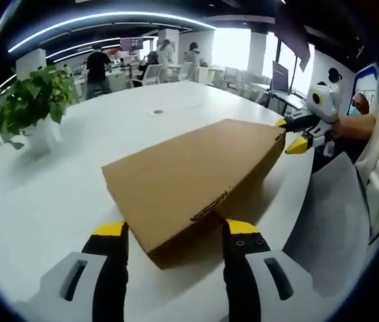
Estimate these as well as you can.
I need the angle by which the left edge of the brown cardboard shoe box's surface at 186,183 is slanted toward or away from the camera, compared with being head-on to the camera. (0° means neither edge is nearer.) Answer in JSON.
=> {"direction": "away", "degrees": 6}
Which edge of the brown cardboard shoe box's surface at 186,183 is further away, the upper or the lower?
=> the upper edge
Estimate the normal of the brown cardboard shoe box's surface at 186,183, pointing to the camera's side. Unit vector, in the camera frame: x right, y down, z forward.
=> x=-0.07, y=-0.83, z=-0.56
